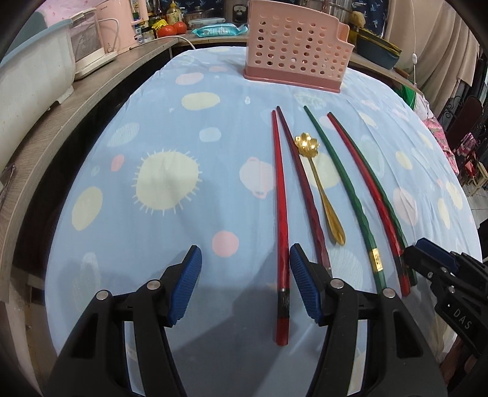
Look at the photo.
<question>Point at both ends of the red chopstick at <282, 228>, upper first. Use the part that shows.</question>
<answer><273, 110> and <281, 346></answer>
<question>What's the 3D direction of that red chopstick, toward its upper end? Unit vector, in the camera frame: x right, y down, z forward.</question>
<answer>(0.05, -0.85, 0.52)</answer>
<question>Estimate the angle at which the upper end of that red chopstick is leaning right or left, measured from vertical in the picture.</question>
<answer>2° left</answer>
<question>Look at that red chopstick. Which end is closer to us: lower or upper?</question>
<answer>Lower</answer>
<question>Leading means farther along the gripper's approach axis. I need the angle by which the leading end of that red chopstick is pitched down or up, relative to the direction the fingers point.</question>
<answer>43° up</answer>
